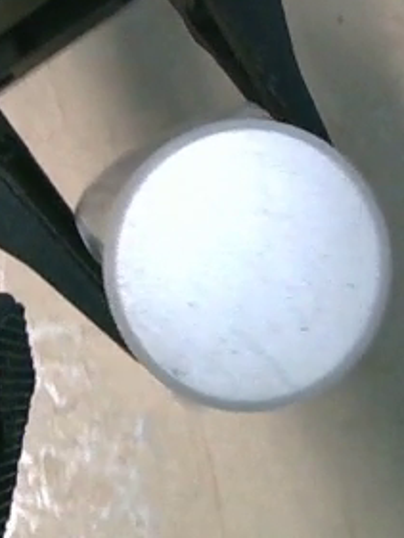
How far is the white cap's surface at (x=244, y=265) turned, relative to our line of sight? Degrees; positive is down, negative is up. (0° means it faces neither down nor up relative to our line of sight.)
1
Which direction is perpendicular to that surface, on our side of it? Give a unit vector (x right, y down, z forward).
[-0.03, 0.02, -1.00]
